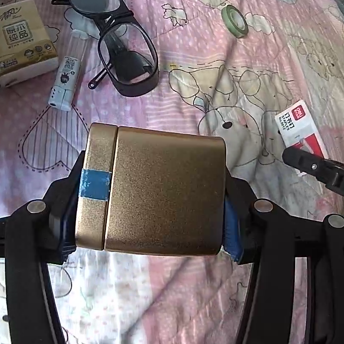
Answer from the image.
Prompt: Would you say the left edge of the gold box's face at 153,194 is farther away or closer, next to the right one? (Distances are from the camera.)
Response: closer

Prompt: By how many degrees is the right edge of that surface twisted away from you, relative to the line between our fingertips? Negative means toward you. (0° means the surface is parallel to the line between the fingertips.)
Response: 7

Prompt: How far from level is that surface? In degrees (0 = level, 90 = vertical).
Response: 12 degrees

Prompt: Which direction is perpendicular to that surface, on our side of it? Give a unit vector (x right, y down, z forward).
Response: [0.22, -0.12, -0.97]

